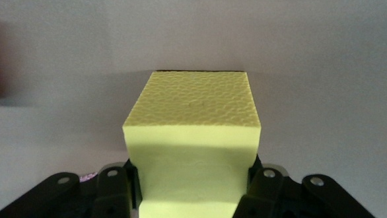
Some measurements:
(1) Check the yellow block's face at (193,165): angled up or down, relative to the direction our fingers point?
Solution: Down
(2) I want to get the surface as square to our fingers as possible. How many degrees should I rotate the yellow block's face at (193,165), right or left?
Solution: Turn it right by 1°
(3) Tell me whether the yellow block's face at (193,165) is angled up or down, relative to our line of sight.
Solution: Down
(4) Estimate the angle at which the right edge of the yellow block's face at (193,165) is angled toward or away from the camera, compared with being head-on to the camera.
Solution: Toward the camera by 5°
